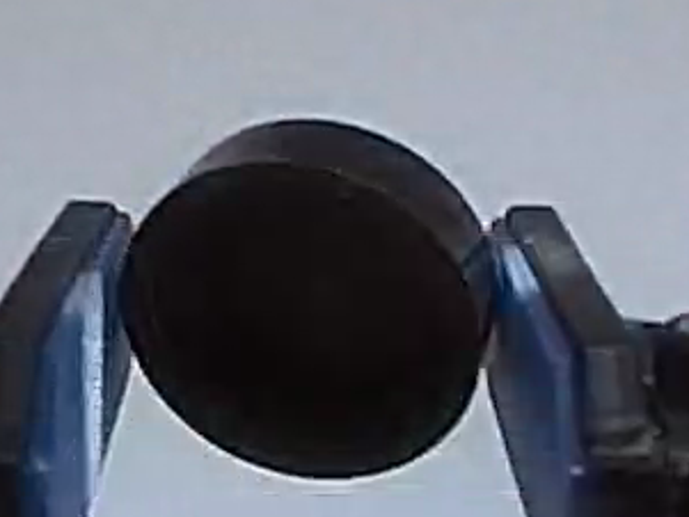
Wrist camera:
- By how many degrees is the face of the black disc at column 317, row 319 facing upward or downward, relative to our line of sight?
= 22 degrees down.
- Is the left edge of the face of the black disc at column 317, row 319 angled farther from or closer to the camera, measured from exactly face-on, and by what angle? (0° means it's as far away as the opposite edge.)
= 10 degrees farther.
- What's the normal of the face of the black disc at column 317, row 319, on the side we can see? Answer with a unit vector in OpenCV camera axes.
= [-0.14, 0.34, -0.93]
